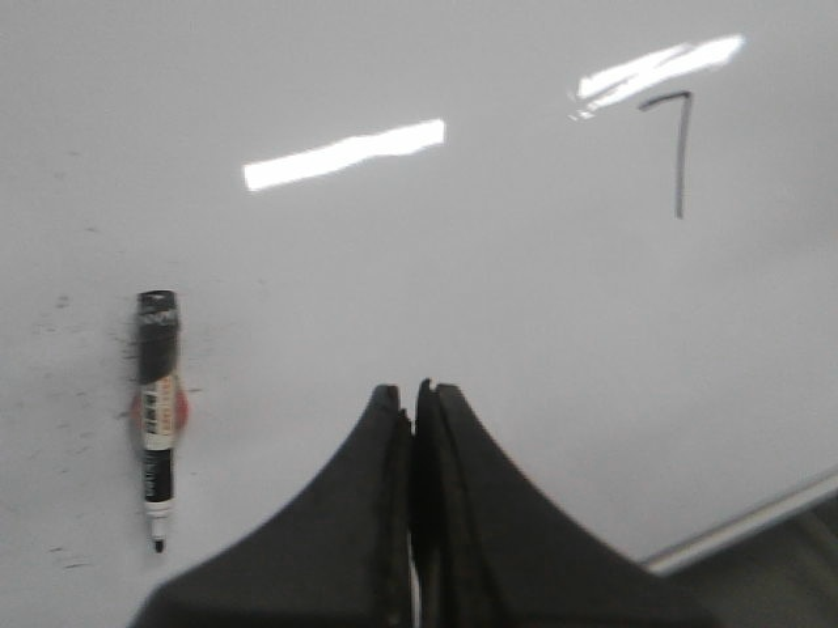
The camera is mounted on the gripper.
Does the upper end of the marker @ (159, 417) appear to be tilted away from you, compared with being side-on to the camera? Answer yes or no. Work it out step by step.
Ends: upper (157, 291); lower (160, 552)
Axis, lower to upper (right, down, forward): [0.05, -0.98, -0.19]
Result: no
